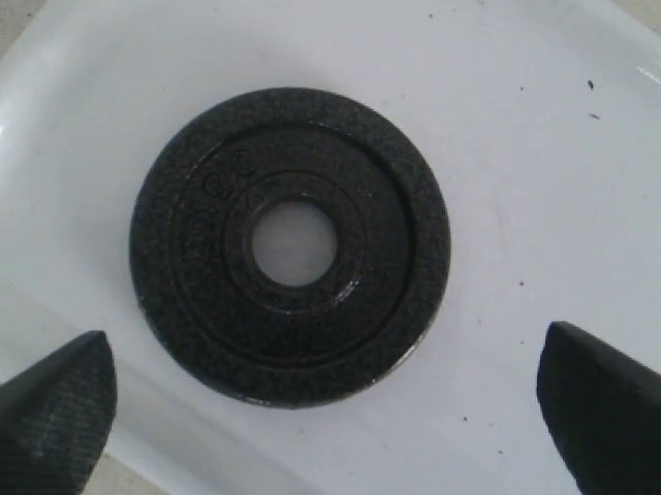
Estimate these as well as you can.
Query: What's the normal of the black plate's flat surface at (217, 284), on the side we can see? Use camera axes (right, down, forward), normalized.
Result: [0.07, -0.07, -1.00]
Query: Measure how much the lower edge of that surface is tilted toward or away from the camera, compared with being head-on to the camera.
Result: 0 deg
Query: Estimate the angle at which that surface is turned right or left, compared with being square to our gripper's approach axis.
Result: 3 deg right
